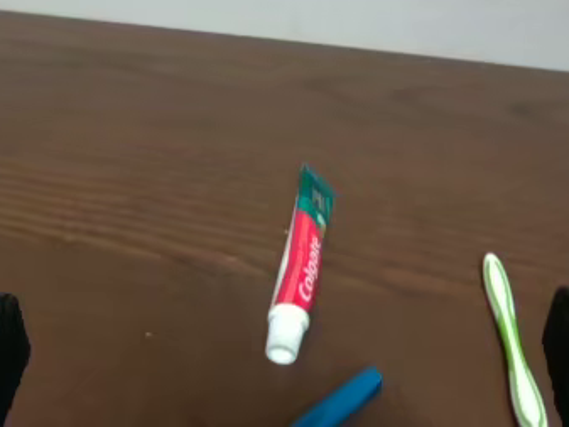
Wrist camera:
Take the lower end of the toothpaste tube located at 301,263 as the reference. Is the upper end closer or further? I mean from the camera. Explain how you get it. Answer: Ends: upper 321,169; lower 279,364
Axis, lower to upper (right, down, forward): (0.18, -0.64, 0.75)
Result: further
